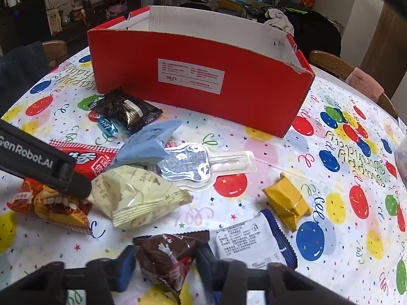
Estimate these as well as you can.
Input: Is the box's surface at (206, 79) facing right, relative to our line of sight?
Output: Nope
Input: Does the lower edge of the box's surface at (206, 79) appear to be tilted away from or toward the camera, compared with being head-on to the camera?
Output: Away from the camera
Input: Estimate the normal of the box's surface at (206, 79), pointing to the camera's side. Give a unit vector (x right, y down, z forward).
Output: x=-0.23, y=0.73, z=-0.65
